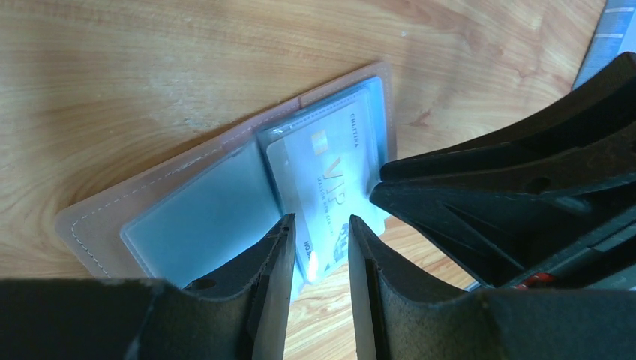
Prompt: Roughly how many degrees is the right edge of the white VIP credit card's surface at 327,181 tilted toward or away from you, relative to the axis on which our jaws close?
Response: 38 deg away from me

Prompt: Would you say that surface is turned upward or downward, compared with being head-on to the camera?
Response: downward

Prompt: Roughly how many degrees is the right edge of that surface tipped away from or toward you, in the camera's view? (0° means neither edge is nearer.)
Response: 41 deg away from me

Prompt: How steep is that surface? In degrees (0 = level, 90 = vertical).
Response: 3 deg

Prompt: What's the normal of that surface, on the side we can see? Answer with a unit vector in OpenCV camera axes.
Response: (0.61, 0.27, -0.74)

